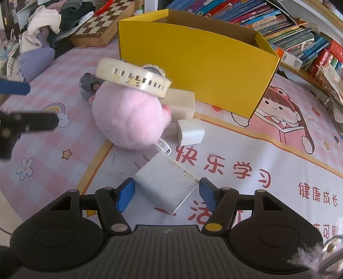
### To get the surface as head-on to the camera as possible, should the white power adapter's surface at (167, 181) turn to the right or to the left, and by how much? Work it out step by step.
Normal (right, down, forward): (0.06, -0.56, -0.82)
Result: Turn it 2° to the left.

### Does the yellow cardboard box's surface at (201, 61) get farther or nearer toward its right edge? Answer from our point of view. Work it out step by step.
Normal (right, down, forward): (-0.34, 0.74, -0.58)
Result: Nearer.

